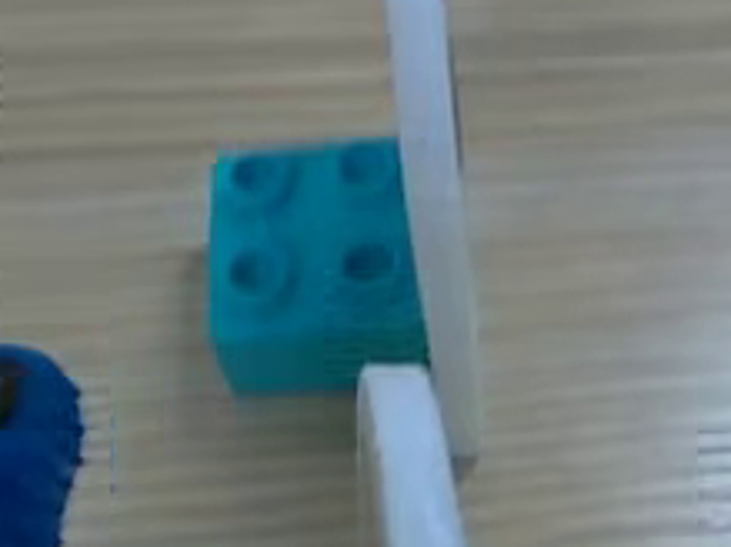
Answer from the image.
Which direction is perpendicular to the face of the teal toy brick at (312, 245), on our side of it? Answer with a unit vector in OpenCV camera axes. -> (-0.13, -0.44, -0.89)
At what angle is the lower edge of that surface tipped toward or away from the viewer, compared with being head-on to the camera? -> Toward by 28°
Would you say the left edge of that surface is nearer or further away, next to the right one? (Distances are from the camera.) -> Further away
